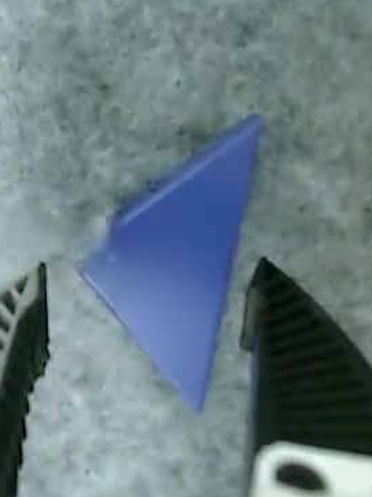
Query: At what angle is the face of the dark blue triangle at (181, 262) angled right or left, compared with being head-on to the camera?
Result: right by 9 degrees
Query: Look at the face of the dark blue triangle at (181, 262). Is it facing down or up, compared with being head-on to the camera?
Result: down
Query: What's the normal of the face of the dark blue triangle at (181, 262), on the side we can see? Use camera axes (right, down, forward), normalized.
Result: (0.15, 0.33, -0.93)
